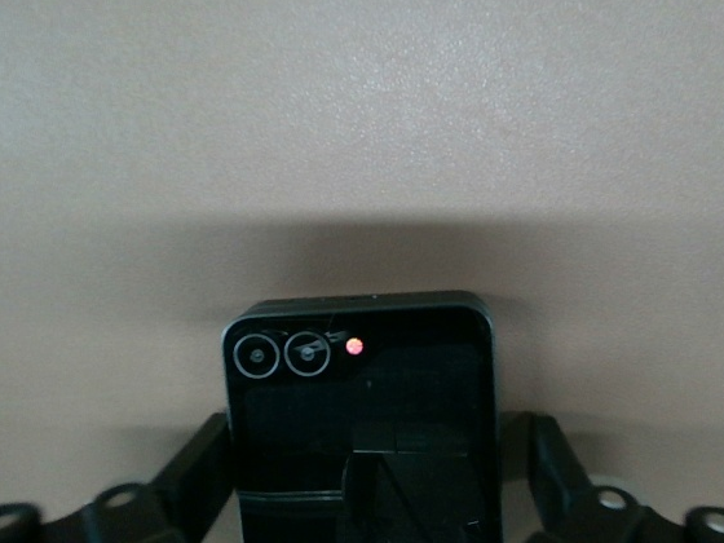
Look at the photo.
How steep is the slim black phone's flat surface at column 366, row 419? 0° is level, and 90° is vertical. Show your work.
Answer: Normal (right, down, forward): [-0.15, 0.15, -0.98]
Up: [-0.13, 0.19, -0.97]
Result: 3 degrees
